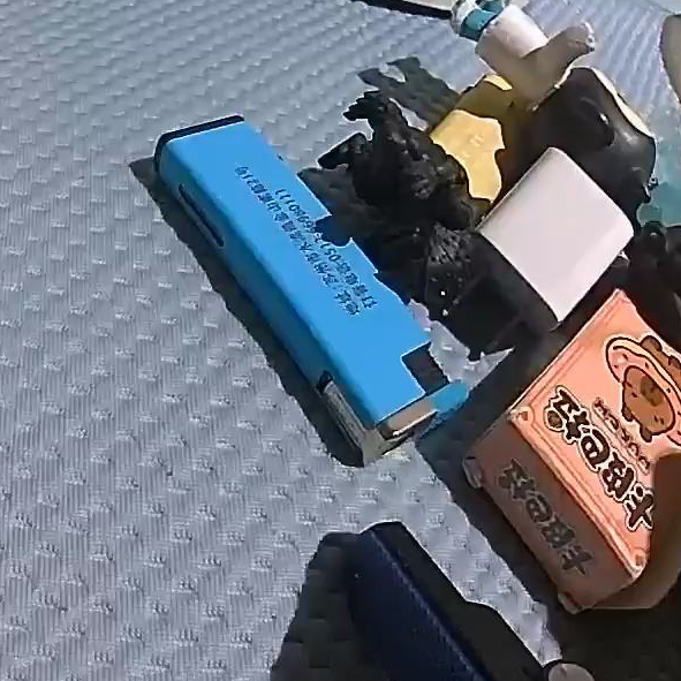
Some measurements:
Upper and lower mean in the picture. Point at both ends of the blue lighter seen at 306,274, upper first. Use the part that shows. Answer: 182,118 and 419,437
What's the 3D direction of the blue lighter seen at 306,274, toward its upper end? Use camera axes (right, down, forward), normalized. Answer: x=-0.56, y=-0.77, z=0.30
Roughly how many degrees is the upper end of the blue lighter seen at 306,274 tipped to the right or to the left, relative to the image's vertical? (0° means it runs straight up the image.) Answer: 37° left
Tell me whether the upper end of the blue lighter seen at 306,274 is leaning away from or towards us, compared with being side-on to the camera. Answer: away
